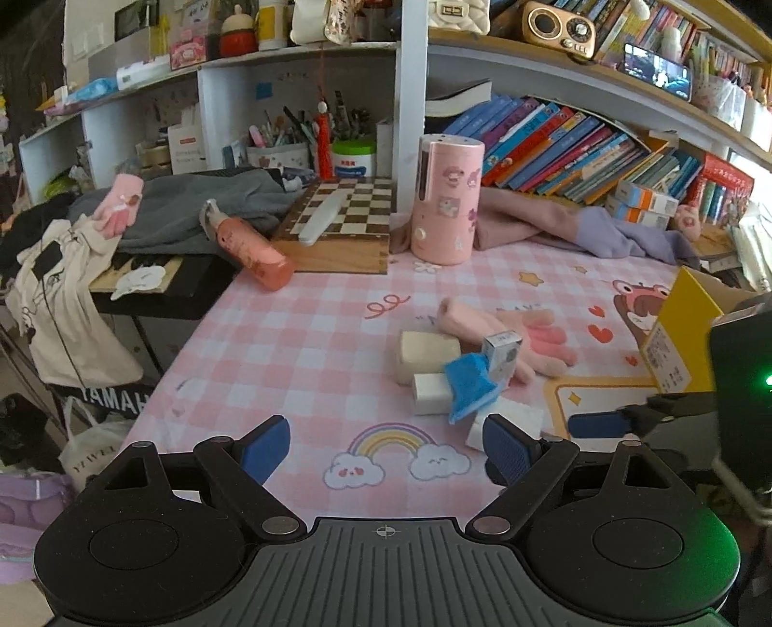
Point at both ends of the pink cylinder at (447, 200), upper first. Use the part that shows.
(455, 136) and (438, 265)

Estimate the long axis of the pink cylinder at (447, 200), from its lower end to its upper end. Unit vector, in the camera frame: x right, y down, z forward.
x=0.05, y=-0.79, z=-0.61

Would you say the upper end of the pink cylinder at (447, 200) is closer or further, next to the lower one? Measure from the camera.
closer

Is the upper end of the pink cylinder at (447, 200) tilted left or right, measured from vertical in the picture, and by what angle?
8° right

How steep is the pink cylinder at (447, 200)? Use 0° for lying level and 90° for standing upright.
89°

